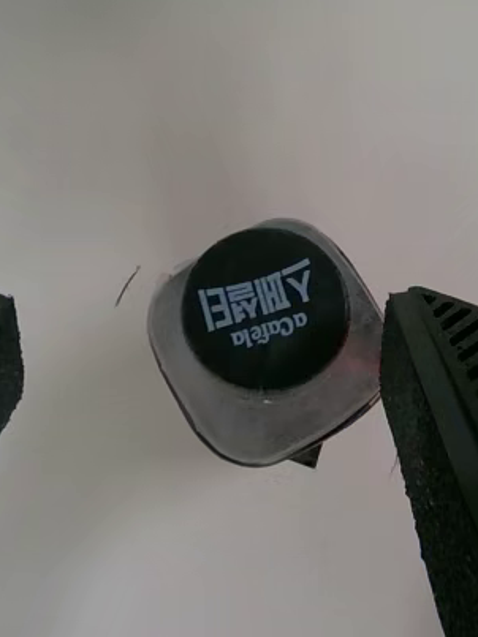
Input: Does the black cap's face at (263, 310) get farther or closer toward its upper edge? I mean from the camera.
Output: farther
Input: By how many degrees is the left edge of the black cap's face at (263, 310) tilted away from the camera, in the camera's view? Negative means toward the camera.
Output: 1
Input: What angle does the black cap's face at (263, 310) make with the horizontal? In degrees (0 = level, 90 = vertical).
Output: 1 degree
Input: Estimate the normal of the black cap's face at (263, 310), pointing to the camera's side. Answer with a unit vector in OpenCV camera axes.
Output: x=-0.06, y=-0.17, z=-0.98
